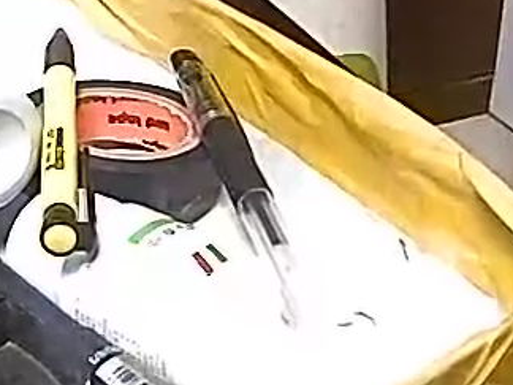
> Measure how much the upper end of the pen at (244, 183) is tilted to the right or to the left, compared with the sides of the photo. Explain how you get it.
Ends: upper (181, 47); lower (304, 319)
Result: To the left by 24 degrees.
